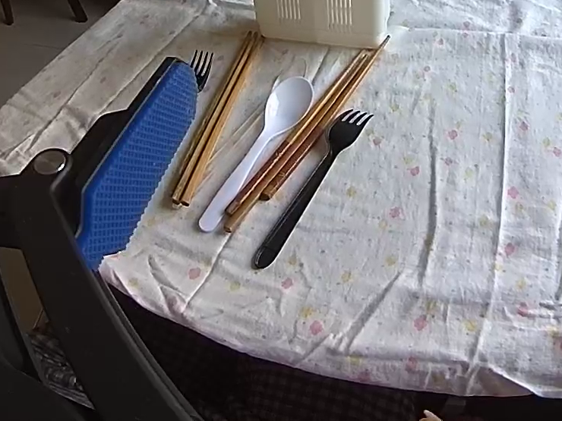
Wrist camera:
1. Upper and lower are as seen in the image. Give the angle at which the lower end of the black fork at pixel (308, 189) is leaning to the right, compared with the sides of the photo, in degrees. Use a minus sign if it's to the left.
-33
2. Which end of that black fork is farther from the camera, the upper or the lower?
Upper
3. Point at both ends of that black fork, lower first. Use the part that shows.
(255, 269) and (360, 107)
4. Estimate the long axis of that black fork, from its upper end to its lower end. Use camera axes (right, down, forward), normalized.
[-0.51, 0.79, -0.35]
